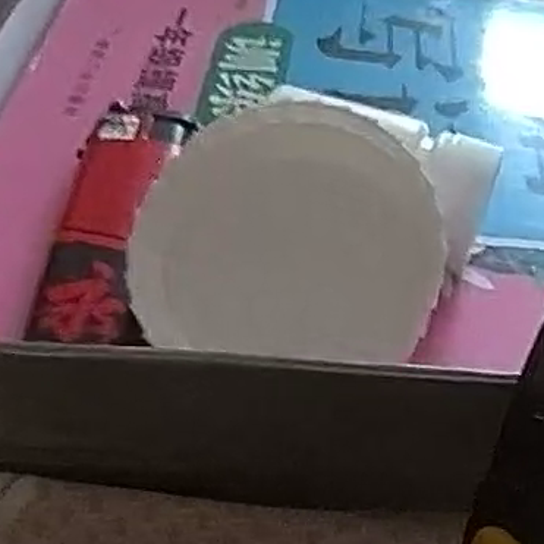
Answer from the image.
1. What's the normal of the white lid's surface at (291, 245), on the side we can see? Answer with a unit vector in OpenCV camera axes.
x=-0.15, y=-0.27, z=-0.95
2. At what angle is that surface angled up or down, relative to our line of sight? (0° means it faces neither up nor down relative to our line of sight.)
17° up
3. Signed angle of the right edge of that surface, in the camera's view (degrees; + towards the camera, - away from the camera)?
8
